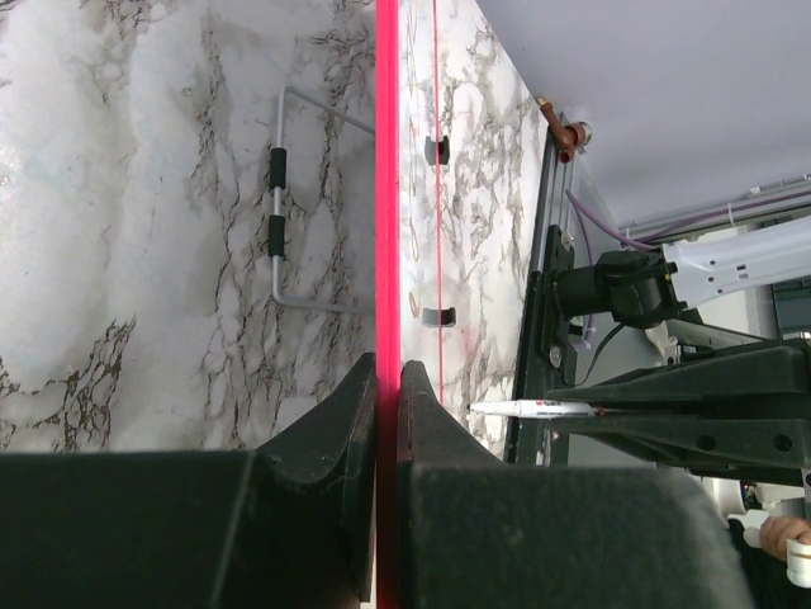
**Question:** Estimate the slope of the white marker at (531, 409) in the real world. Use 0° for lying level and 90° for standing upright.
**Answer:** 51°

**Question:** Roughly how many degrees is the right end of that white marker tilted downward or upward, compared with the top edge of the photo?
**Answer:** Down by 1°

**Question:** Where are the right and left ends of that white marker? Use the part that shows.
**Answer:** (596, 409) and (470, 408)

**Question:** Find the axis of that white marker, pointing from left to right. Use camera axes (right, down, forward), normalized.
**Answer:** (1.00, 0.01, -0.03)

